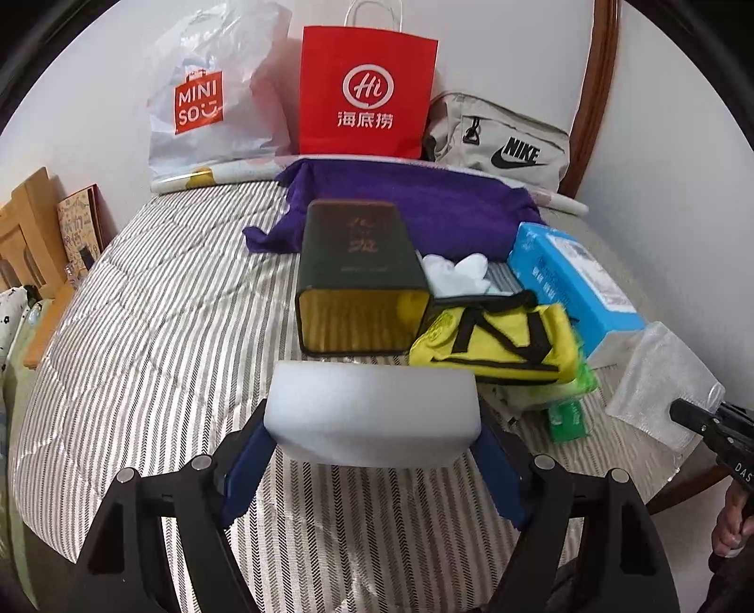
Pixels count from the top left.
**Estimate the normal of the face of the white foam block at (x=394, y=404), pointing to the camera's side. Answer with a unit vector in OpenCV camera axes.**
(0.10, -0.60, -0.79)

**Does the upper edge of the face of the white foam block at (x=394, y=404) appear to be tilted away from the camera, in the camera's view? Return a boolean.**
True

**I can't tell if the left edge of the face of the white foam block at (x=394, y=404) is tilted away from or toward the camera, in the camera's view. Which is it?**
Toward the camera.

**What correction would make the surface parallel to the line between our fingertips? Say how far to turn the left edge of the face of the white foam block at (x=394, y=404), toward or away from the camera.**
Turn it away from the camera by 4°.

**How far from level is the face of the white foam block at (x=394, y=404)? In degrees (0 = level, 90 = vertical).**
8°.

